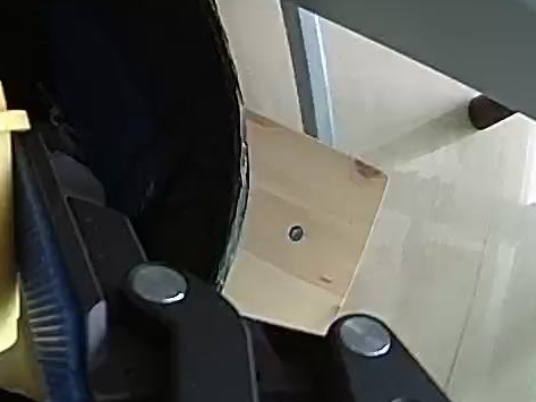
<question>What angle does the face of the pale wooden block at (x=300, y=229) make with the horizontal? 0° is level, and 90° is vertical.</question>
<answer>1 deg.</answer>
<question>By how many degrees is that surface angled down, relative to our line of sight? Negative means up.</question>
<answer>-3</answer>
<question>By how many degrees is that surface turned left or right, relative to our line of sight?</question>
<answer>Right by 22 deg.</answer>
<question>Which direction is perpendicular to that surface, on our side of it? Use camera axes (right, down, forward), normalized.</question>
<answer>x=0.33, y=-0.09, z=-0.94</answer>
